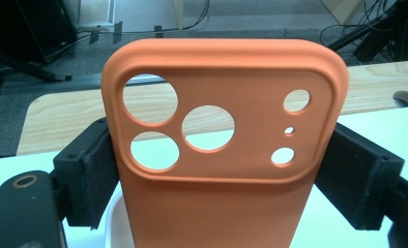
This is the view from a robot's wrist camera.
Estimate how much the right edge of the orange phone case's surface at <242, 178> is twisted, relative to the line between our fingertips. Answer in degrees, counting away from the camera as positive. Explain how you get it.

Normal (right, down, forward): x=0.03, y=0.44, z=-0.90
Line between the fingertips: x=1.00, y=0.00, z=0.07
Result: -2

